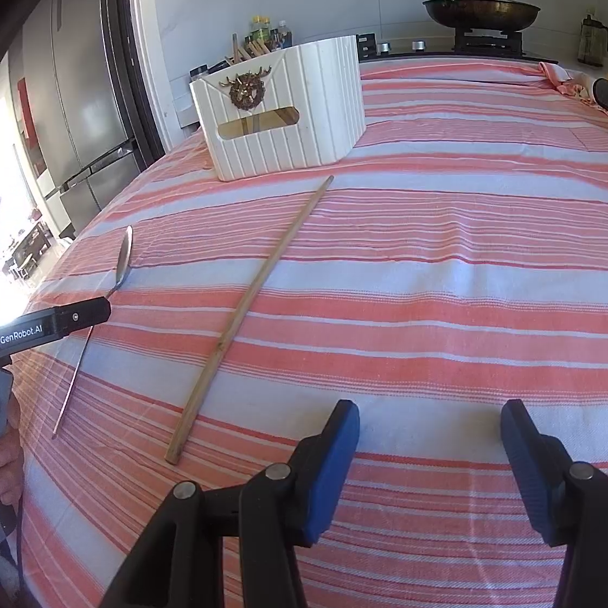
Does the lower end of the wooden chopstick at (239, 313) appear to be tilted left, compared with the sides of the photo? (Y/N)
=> Y
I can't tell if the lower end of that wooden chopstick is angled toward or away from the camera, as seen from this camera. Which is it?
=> Toward the camera.
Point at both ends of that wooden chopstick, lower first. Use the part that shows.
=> (171, 463) and (333, 176)
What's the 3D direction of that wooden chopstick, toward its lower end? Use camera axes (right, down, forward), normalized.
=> x=-0.36, y=0.73, z=-0.58
